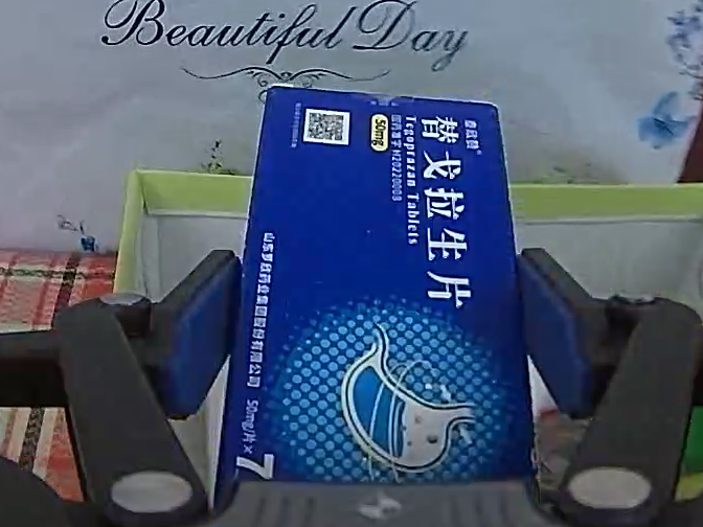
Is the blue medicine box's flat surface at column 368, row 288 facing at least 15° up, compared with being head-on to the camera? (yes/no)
yes
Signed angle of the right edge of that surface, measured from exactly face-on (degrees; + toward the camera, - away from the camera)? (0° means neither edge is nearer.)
-5
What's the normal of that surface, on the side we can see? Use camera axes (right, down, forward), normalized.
x=0.06, y=-0.59, z=-0.81
